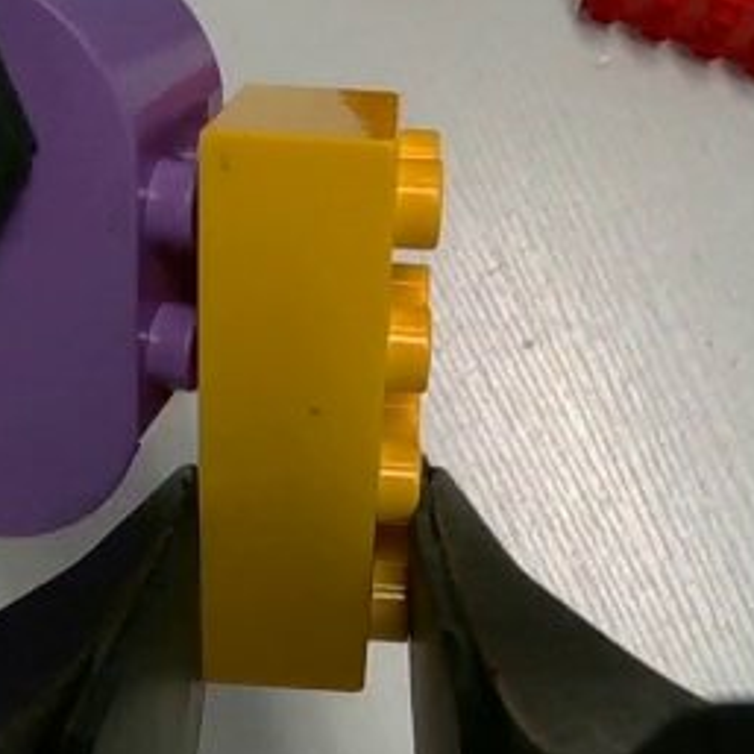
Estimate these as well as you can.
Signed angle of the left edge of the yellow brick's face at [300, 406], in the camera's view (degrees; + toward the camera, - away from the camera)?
-6

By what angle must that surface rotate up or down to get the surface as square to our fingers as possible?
turn it down by 30°

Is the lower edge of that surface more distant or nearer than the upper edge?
more distant

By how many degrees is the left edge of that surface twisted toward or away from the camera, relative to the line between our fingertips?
away by 2°

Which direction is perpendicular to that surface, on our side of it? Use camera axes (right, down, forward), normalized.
[-0.03, 0.36, -0.93]

